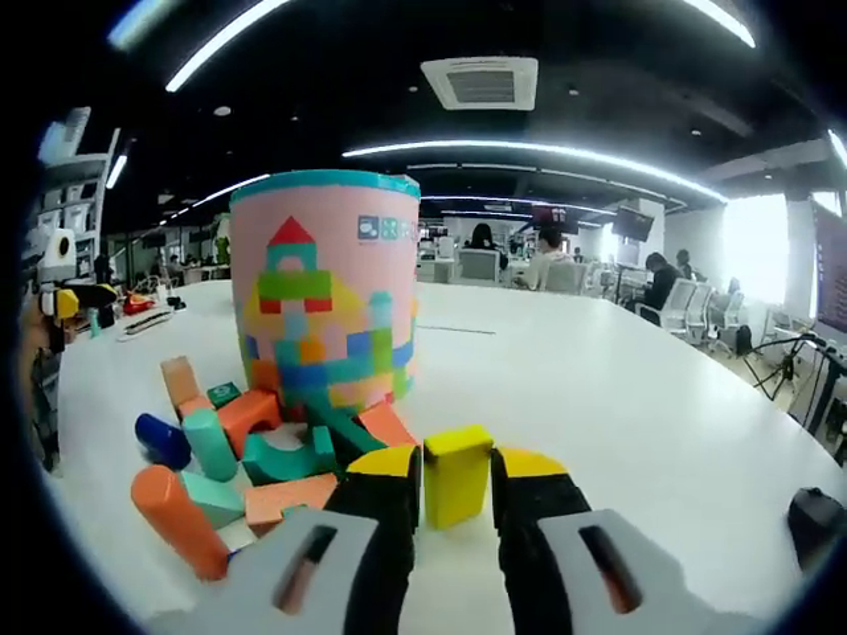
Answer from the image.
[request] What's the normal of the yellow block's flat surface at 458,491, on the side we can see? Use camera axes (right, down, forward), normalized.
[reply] [0.35, 0.27, -0.90]
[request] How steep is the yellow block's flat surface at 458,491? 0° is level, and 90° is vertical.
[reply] 88 deg
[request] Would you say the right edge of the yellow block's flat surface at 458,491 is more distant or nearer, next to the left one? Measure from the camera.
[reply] More distant
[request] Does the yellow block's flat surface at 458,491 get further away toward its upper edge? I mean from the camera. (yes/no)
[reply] No
